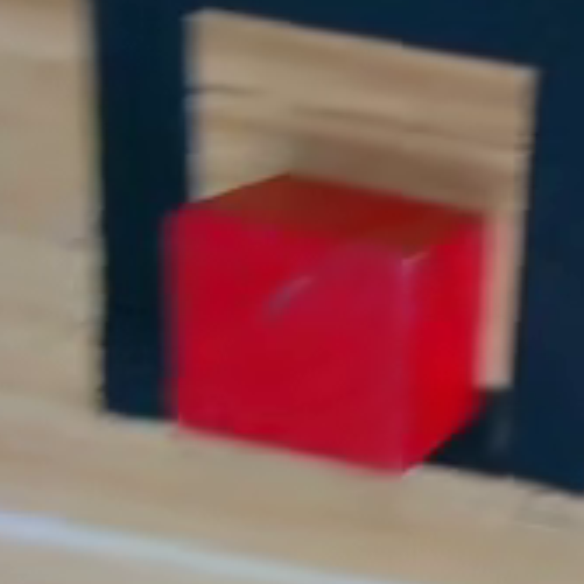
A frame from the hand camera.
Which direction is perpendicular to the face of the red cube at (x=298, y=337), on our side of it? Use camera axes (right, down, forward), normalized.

(-0.43, 0.20, -0.88)

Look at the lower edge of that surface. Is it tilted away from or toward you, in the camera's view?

Away.

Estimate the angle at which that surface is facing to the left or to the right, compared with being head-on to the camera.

Left by 26 degrees.

